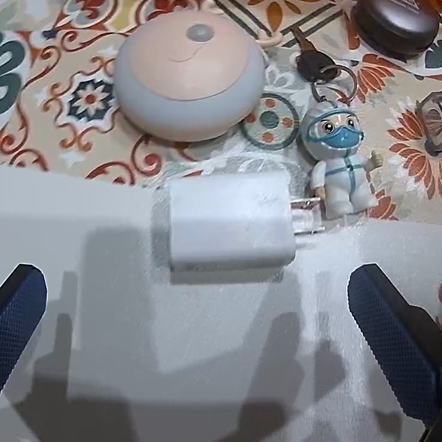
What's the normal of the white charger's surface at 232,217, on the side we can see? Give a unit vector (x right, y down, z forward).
[0.00, -0.23, -0.97]
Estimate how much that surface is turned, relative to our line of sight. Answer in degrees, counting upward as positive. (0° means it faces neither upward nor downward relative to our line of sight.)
14
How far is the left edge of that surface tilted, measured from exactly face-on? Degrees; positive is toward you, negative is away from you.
2
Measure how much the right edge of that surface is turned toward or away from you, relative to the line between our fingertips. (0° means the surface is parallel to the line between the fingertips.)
toward me by 5 deg
